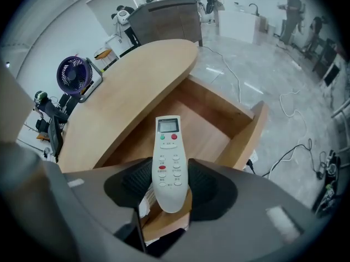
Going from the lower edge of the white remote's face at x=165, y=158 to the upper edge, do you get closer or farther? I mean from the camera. Farther
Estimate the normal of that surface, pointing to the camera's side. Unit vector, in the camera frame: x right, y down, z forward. x=-0.01, y=-0.46, z=-0.89
